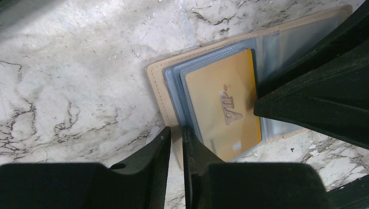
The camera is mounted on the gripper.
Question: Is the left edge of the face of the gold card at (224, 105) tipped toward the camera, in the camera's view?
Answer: yes

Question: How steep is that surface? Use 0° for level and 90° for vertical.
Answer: 6°

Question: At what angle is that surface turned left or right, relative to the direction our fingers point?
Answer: 18° right

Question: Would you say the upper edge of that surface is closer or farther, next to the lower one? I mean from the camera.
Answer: closer

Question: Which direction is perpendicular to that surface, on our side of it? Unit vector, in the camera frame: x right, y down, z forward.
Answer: x=0.27, y=0.29, z=-0.92

